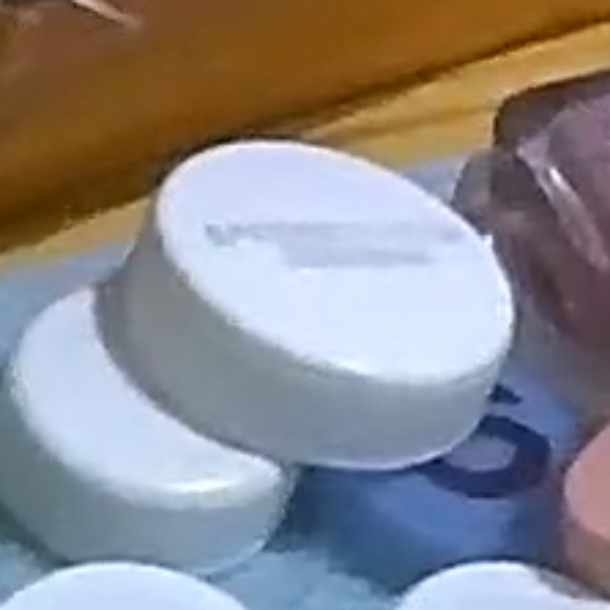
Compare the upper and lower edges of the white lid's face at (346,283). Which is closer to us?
the lower edge
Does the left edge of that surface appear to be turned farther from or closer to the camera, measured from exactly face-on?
closer to the camera
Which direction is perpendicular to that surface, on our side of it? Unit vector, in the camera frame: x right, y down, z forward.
[0.32, -0.71, -0.63]
